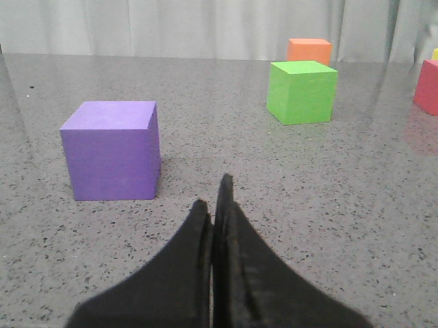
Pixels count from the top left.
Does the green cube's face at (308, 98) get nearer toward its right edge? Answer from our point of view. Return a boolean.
false

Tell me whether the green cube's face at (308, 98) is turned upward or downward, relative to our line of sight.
down

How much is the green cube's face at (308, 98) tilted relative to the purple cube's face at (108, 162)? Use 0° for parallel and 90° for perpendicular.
9 degrees

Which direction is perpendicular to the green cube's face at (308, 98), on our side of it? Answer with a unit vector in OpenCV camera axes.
[0.21, 0.47, -0.86]

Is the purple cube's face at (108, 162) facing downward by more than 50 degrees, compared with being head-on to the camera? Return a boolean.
false

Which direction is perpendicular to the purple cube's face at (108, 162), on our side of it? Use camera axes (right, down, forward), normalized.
[0.05, 0.47, -0.88]

